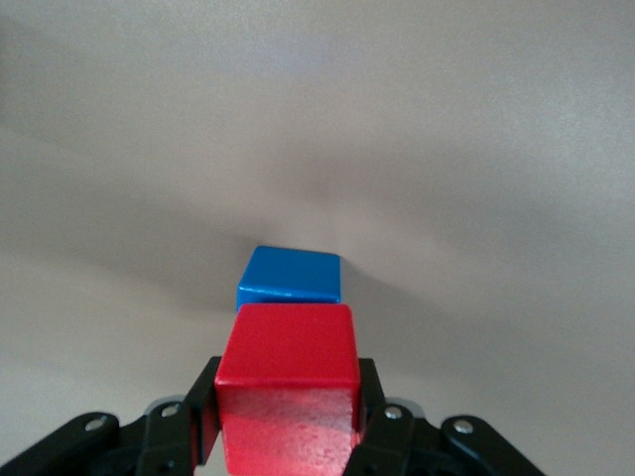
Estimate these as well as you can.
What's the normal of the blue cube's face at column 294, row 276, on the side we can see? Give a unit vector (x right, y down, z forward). [0.11, -0.90, -0.41]
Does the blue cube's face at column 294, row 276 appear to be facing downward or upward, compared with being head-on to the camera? upward
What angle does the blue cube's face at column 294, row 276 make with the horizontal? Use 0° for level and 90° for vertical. 88 deg
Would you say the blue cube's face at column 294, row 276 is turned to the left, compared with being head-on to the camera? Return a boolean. false
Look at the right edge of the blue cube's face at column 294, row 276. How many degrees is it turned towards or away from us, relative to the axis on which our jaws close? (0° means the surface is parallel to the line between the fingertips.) 7 deg away from us
